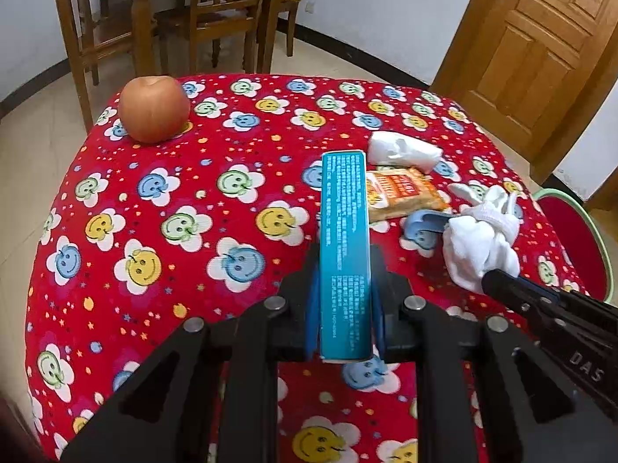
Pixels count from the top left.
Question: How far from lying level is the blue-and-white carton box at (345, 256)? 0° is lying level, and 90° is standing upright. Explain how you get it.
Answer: Ends: upper (345, 150); lower (345, 362)
Axis, lower to upper (right, down, forward): (0.05, -0.96, 0.27)
Up: (0.13, -0.53, -0.84)
Result: 17°

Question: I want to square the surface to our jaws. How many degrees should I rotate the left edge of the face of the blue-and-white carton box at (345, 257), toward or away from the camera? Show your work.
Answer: Normal (right, down, forward): (-0.20, -0.27, -0.94)
Line between the fingertips: (0.99, 0.02, -0.13)
Result: turn it 4° toward the camera

